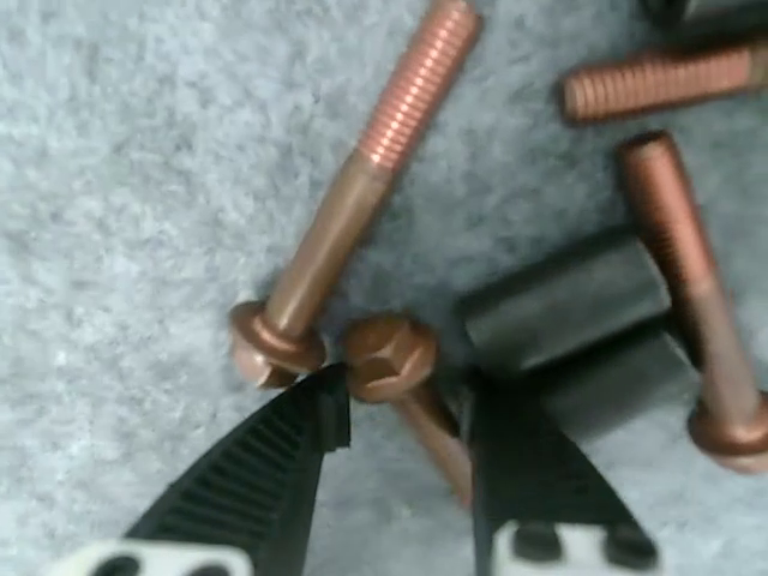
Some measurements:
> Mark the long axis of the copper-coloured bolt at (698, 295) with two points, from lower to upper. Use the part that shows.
(752, 472) and (647, 133)
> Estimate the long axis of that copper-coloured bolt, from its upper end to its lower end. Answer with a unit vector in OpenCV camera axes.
x=0.46, y=0.81, z=0.35
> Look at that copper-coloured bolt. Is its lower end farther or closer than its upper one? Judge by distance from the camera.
Farther.
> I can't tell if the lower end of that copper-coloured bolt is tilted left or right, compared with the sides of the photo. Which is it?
Right.
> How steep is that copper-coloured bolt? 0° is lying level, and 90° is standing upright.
3°.
